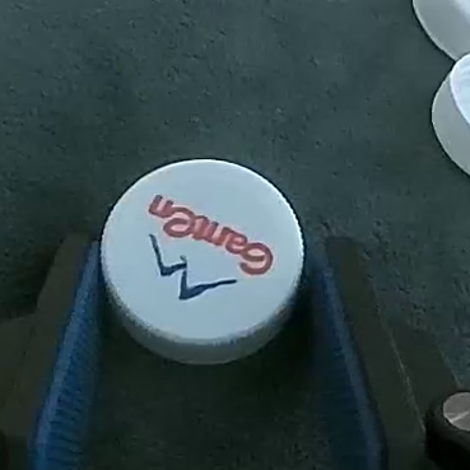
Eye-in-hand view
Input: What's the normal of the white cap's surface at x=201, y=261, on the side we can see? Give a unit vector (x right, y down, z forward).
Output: (0.13, -0.50, -0.86)
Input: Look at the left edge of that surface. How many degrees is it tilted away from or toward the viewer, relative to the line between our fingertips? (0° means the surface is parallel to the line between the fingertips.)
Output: 5 deg toward the viewer
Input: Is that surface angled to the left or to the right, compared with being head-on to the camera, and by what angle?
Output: 6 deg to the right
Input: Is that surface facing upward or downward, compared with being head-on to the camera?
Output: Upward
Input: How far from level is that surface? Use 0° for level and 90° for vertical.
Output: 11 deg
